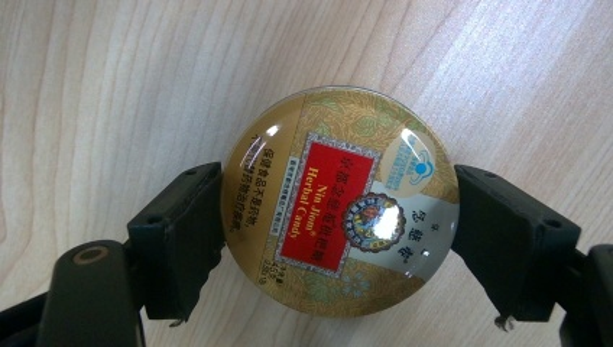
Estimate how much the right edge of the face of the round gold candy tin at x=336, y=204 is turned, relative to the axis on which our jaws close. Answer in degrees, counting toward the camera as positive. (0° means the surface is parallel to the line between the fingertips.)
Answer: 5
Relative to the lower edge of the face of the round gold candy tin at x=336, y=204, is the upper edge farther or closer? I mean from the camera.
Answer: closer
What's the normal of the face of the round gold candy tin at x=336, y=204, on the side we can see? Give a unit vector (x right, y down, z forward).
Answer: (-0.08, 0.20, -0.98)
